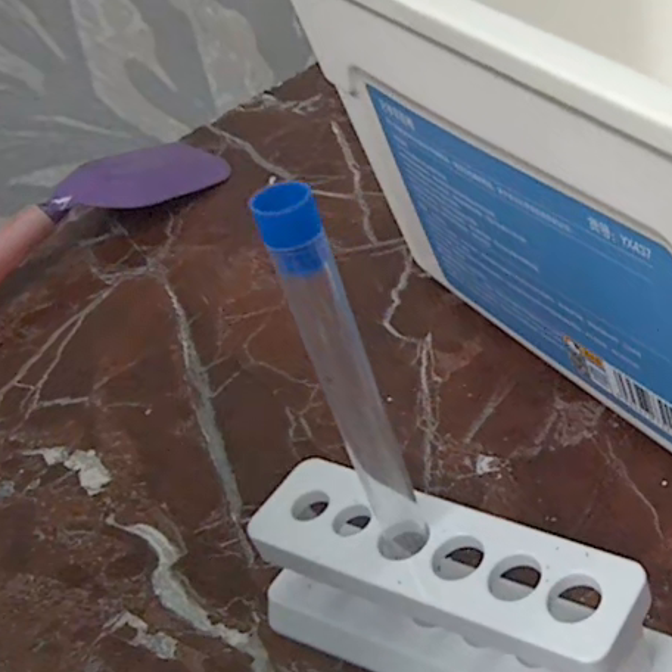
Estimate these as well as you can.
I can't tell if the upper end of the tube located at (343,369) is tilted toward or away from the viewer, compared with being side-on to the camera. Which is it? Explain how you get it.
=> Ends: upper (272,185); lower (409,542)
Axis, lower to upper (right, down, forward): x=-0.29, y=-0.77, z=-0.57
Result: toward
